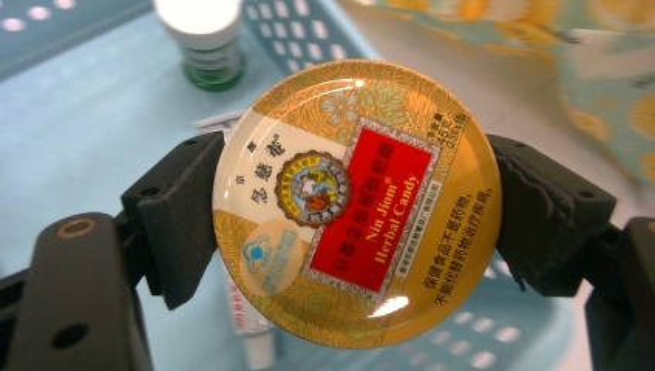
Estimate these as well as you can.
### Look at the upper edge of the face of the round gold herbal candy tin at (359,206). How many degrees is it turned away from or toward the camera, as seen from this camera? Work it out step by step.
Normal (right, down, forward): x=0.05, y=0.03, z=-1.00
Result: 5 deg toward.

